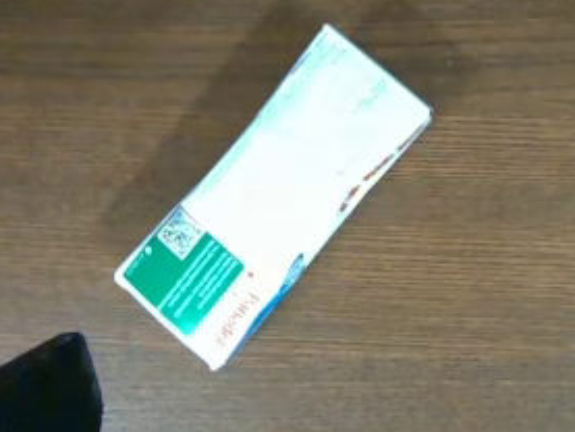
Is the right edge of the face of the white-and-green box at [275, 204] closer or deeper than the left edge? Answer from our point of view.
closer
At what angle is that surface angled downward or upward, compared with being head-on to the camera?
3° up
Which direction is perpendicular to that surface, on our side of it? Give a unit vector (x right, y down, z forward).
[-0.21, -0.03, -0.98]
